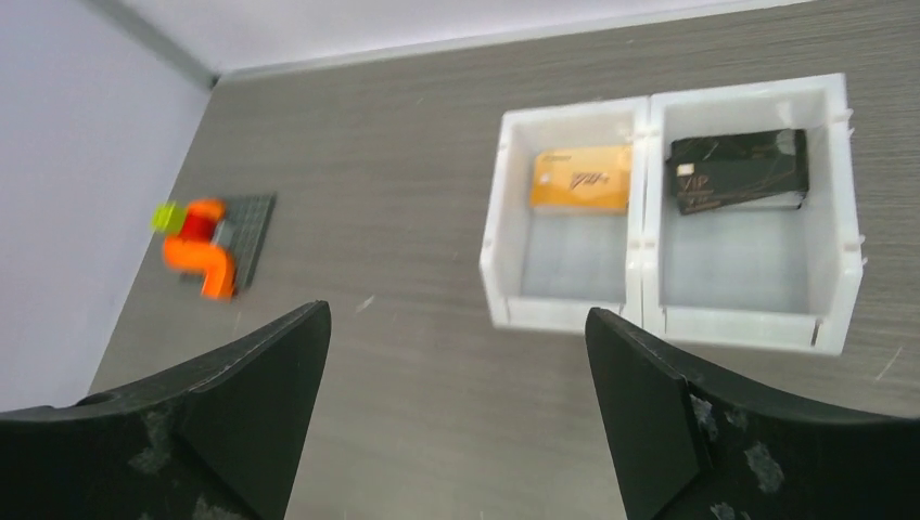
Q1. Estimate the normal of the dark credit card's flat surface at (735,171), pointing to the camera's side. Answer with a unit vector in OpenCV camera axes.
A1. x=-0.44, y=-0.31, z=-0.85

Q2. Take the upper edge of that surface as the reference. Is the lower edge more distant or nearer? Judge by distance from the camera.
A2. nearer

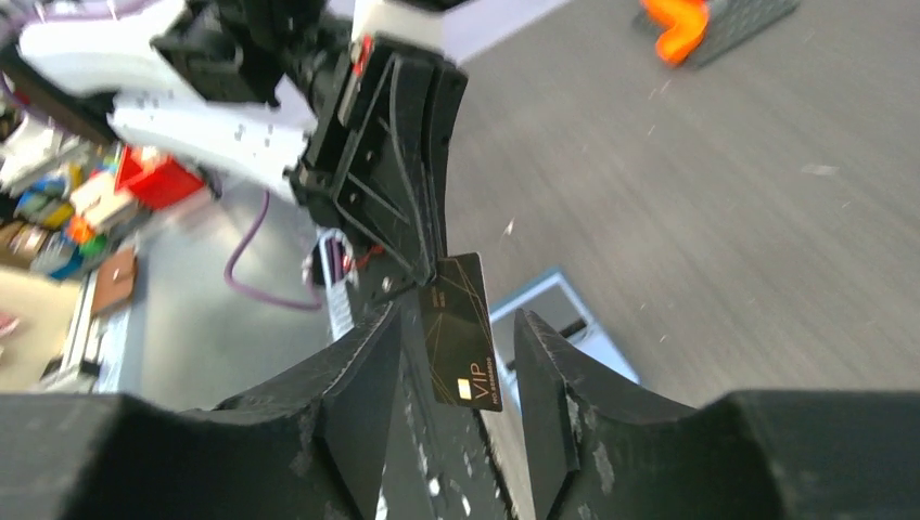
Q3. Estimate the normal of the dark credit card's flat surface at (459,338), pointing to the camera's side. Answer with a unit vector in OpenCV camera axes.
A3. x=-0.66, y=0.09, z=-0.75

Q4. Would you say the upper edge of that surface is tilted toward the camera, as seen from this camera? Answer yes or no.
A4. yes

